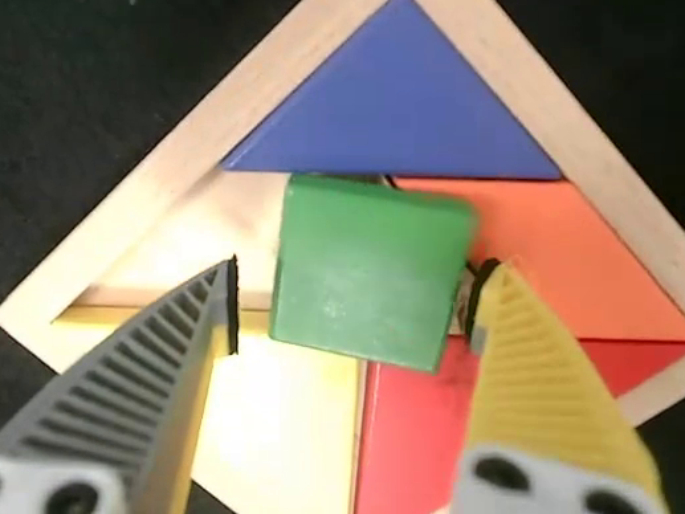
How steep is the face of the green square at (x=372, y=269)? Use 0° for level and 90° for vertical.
2 degrees
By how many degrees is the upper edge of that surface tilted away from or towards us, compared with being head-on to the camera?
Towards by 23 degrees
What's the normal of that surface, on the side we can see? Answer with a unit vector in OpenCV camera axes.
(-0.01, 0.38, -0.93)
